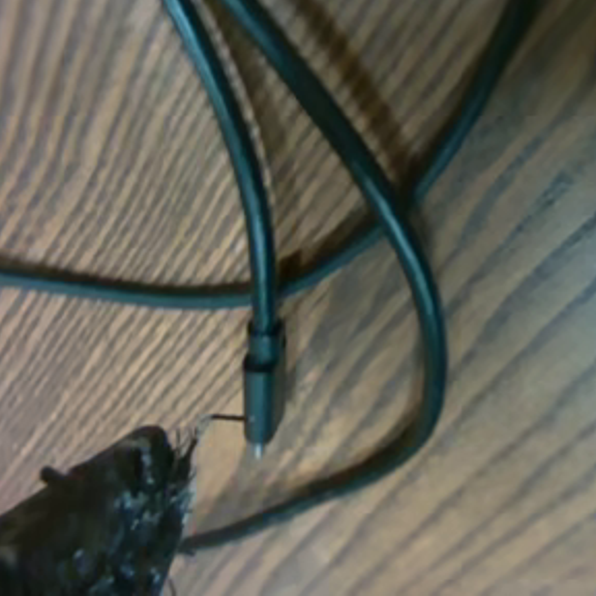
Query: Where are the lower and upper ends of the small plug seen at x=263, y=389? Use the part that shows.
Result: x=258, y=458 and x=269, y=323
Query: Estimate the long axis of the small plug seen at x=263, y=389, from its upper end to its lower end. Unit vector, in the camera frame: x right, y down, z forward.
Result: x=-0.07, y=0.82, z=0.57
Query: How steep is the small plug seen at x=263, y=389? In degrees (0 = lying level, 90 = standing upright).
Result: 4 degrees
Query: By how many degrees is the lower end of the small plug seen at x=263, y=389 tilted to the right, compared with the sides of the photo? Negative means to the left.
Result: -4
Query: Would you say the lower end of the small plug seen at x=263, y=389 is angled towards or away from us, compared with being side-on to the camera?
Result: Away
